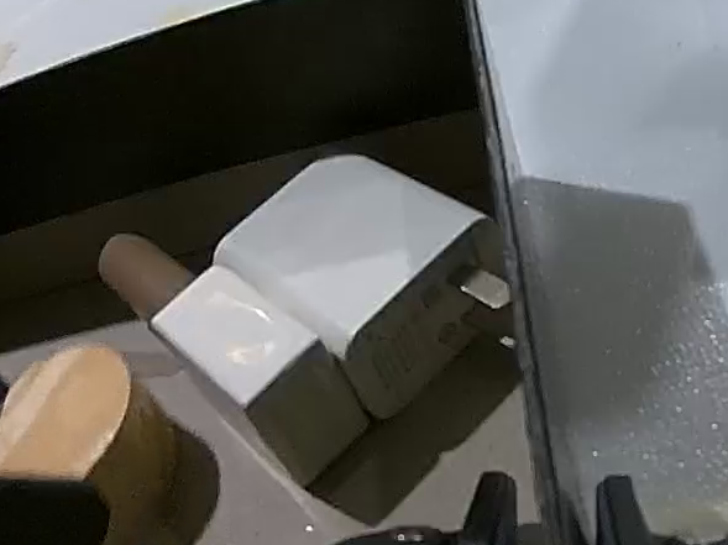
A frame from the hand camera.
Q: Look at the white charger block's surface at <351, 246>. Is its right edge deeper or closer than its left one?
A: closer
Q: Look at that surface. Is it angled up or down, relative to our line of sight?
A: up
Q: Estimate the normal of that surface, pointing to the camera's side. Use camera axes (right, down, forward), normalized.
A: x=-0.30, y=-0.67, z=-0.68
